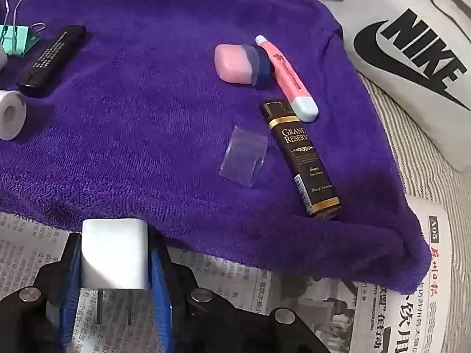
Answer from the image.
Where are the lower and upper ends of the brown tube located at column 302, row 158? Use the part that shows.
column 328, row 219 and column 269, row 99
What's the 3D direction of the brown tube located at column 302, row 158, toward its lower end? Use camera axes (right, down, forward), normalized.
[0.34, 0.86, -0.38]
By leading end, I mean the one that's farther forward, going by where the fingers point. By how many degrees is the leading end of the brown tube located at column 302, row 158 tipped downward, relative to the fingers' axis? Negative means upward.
-45
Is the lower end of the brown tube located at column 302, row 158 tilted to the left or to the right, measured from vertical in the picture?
right
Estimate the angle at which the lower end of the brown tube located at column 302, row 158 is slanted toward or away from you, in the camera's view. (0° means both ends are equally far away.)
21° toward
